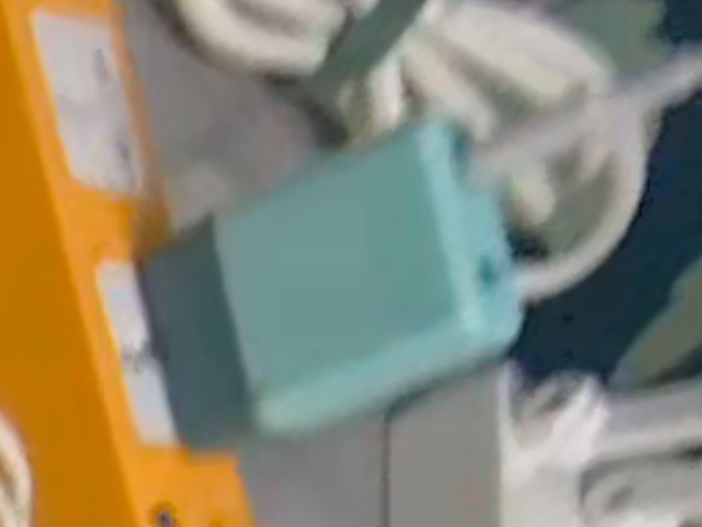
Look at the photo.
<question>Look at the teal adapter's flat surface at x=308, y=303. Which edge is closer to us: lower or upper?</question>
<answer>Lower</answer>
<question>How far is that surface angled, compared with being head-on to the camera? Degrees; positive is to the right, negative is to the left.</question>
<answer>-16</answer>
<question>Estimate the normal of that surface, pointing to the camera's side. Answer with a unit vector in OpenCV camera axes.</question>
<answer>[-0.26, -0.17, -0.95]</answer>
